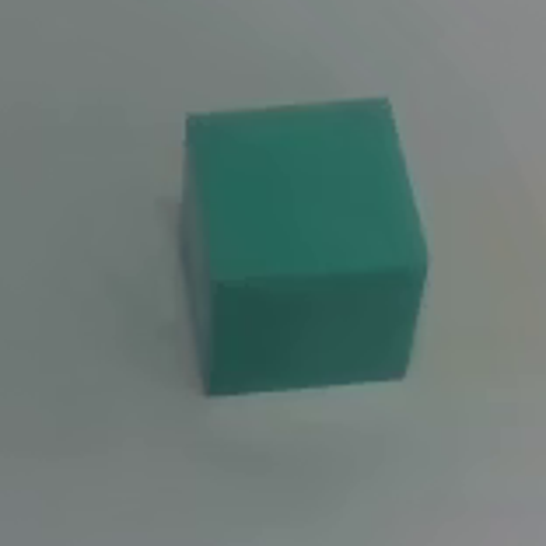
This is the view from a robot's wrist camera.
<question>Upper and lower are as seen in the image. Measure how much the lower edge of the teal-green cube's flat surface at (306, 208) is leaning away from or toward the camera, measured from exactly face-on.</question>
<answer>toward the camera by 37 deg</answer>
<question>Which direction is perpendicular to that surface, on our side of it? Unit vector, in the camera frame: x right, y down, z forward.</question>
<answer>(0.04, -0.58, -0.82)</answer>
